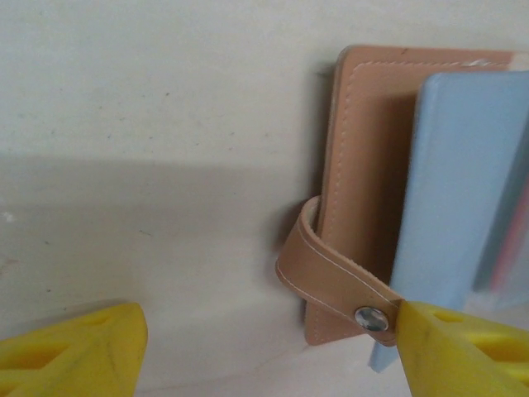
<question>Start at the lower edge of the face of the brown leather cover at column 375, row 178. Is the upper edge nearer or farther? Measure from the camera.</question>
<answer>Nearer.</answer>
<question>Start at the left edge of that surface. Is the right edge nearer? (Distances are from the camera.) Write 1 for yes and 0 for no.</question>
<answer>0</answer>
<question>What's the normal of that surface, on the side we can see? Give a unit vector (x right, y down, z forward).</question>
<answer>(0.44, 0.35, -0.82)</answer>
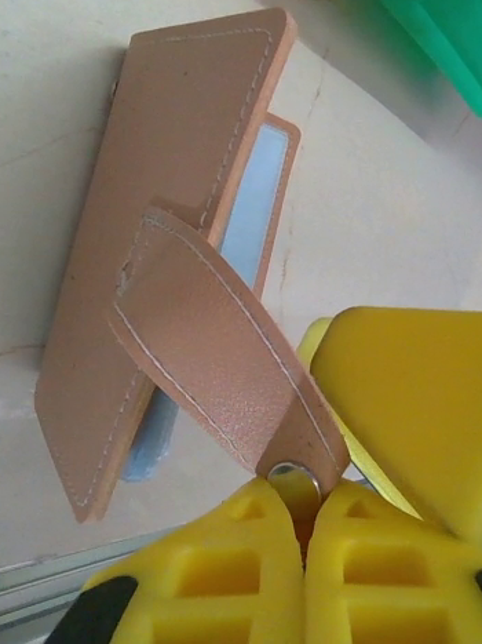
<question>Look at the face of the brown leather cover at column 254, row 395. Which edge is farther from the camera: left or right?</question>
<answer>Left.</answer>
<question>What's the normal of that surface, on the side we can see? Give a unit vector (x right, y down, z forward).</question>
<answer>(-0.18, 0.04, -0.98)</answer>
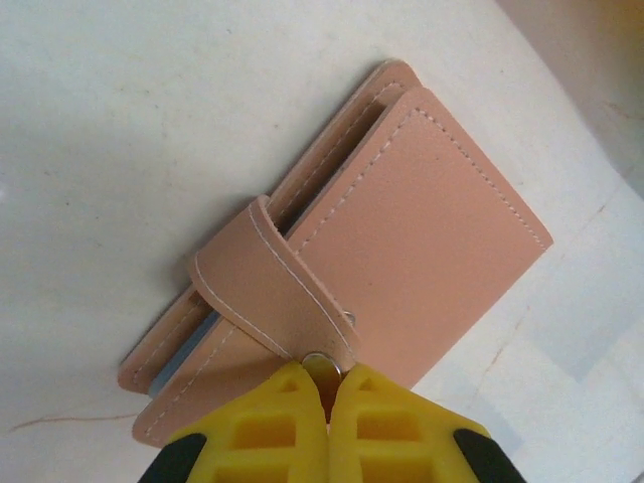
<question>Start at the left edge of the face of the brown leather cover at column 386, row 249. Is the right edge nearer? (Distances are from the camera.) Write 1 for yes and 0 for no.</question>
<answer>0</answer>
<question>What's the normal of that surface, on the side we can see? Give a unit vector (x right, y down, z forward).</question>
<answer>(0.34, 0.43, -0.84)</answer>
